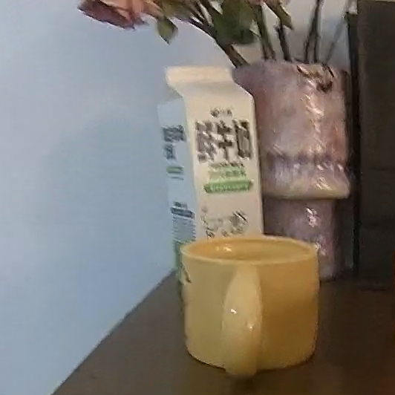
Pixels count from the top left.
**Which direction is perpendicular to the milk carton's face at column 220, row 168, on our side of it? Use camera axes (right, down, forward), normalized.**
x=0.42, y=0.04, z=-0.91

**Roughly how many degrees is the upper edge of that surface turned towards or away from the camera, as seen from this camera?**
0 degrees

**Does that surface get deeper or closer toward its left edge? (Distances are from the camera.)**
closer

